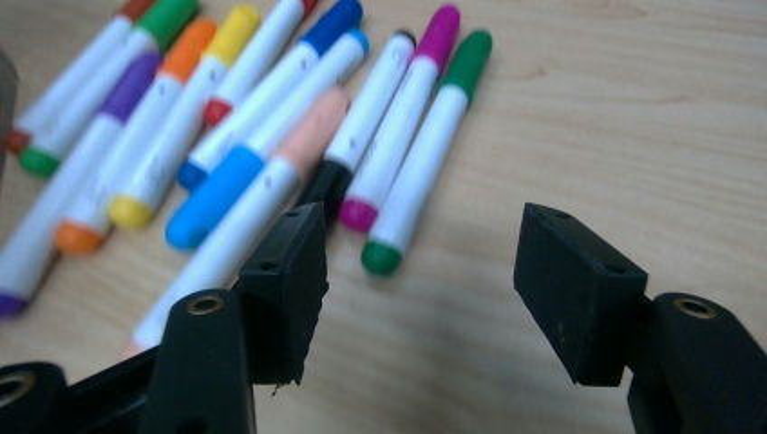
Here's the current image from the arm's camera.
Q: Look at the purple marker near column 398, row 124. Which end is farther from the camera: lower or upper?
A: upper
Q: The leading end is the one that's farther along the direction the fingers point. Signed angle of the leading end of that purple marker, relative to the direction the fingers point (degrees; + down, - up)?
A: -45
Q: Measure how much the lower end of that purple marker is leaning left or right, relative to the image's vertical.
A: left by 25°
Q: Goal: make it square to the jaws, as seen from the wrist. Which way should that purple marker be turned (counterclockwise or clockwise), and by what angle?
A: turn it counterclockwise by 28°
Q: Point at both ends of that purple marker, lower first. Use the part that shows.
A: column 350, row 229 and column 453, row 4
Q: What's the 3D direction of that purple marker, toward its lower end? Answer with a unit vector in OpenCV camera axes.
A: x=-0.35, y=0.83, z=-0.43
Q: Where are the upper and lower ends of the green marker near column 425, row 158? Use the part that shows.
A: column 482, row 30 and column 373, row 274
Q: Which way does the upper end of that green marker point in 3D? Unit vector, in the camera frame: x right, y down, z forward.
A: x=0.38, y=-0.82, z=0.42
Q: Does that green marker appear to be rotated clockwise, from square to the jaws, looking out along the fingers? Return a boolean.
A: true
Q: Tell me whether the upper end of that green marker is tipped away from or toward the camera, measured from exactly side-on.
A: away
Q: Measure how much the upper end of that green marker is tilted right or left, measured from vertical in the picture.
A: right by 24°
